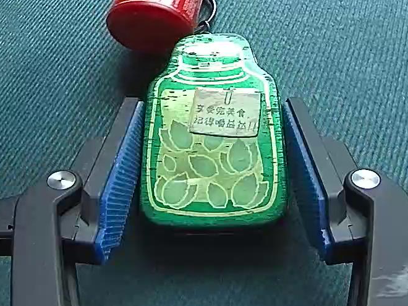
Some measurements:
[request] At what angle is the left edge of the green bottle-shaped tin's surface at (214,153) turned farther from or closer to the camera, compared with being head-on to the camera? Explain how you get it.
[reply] Normal (right, down, forward): (-0.09, -0.31, -0.94)
Result: farther by 4 degrees
